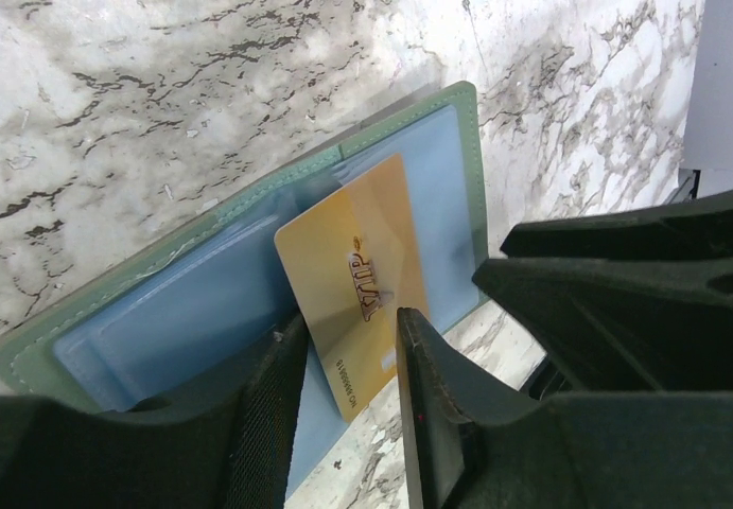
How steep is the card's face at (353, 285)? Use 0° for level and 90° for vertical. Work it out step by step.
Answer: Normal (right, down, forward): [0.71, 0.26, -0.66]
Up: [0.71, 0.23, -0.67]
Result: 2 deg
